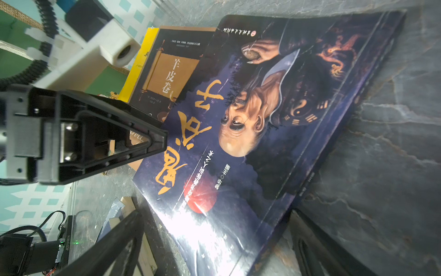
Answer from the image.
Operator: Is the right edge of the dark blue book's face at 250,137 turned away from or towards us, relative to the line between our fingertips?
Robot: Towards.
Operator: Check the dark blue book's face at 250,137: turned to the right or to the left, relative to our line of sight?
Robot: Left.
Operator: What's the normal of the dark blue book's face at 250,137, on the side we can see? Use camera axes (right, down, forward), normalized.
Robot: (-0.52, -0.28, -0.81)
